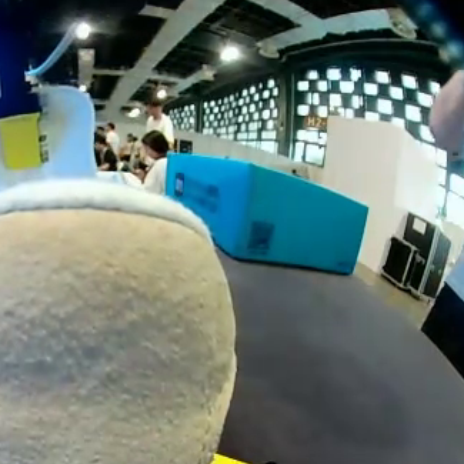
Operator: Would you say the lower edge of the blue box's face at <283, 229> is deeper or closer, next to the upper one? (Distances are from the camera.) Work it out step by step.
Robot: Normal (right, down, forward): x=0.47, y=0.28, z=-0.84
Result: deeper
